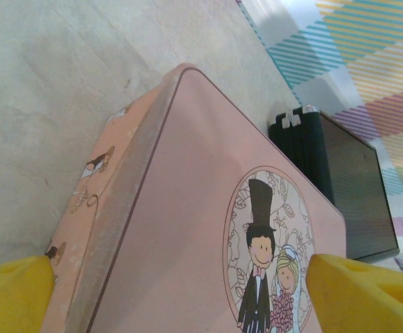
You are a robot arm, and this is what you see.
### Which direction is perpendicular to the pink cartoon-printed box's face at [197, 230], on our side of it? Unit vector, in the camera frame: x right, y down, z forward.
x=0.72, y=-0.18, z=-0.67

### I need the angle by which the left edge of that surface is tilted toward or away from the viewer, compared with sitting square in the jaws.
Toward by 41 degrees.

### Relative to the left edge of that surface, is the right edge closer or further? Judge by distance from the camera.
Further.

